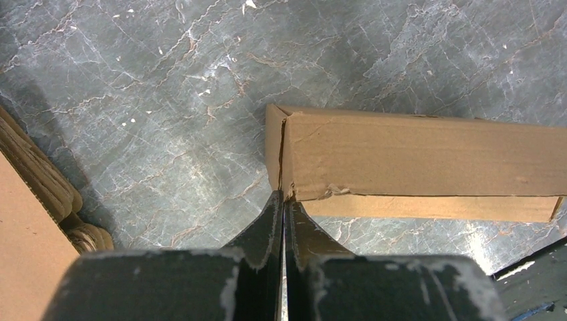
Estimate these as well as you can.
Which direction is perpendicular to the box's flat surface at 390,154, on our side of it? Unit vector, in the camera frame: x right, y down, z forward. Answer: [0.11, -0.61, -0.79]
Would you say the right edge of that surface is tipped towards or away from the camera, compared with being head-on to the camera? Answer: Away.
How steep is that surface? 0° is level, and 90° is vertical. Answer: 49 degrees.
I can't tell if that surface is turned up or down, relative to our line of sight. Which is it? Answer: Up.
